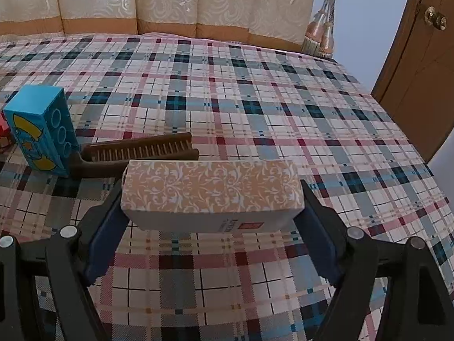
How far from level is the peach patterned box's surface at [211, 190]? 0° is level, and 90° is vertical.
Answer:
11°
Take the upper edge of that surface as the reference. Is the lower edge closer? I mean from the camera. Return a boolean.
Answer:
true
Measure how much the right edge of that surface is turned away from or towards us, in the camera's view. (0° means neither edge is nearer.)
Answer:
away from us by 4°
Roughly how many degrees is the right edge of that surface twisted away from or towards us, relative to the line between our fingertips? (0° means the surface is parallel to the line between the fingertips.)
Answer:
away from us by 3°
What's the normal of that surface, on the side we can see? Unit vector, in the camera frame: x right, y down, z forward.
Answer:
(0.12, -0.47, -0.88)
